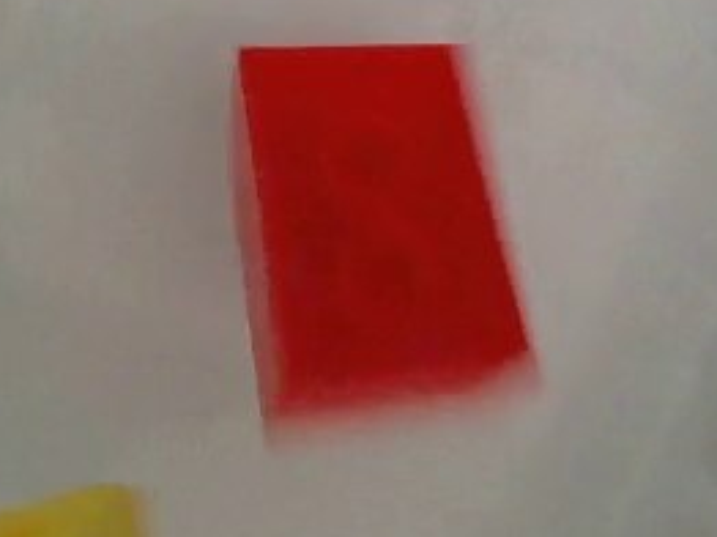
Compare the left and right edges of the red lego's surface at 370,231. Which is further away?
The right edge.
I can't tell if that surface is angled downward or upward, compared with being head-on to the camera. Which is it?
Upward.
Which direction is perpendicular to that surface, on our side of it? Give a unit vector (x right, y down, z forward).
[0.14, -0.19, -0.97]
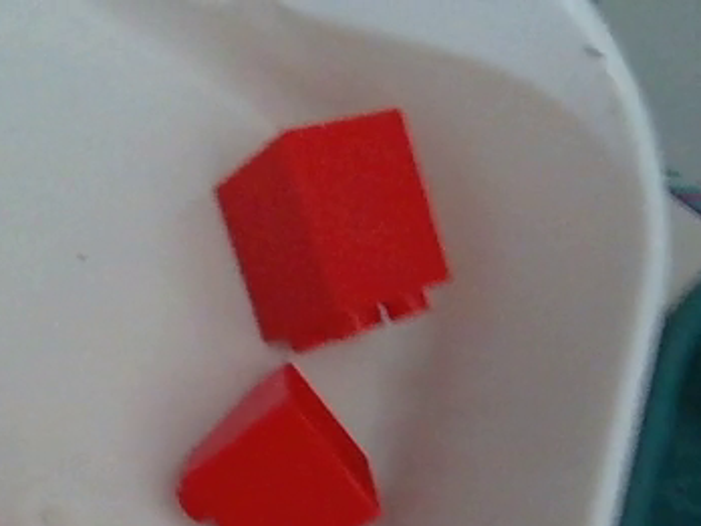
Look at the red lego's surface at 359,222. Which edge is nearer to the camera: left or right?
The left edge.
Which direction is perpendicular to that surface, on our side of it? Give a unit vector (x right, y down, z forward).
[0.48, -0.24, -0.84]
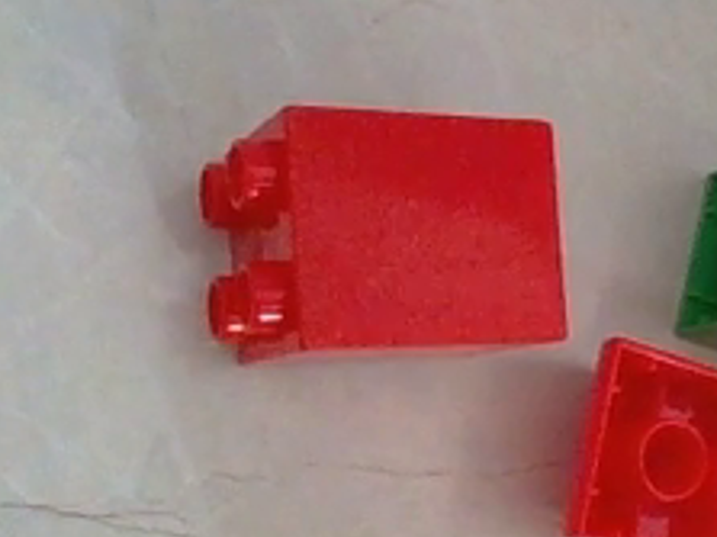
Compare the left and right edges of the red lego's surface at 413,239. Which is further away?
The right edge.
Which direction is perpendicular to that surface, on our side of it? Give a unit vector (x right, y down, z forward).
[0.31, -0.12, -0.94]
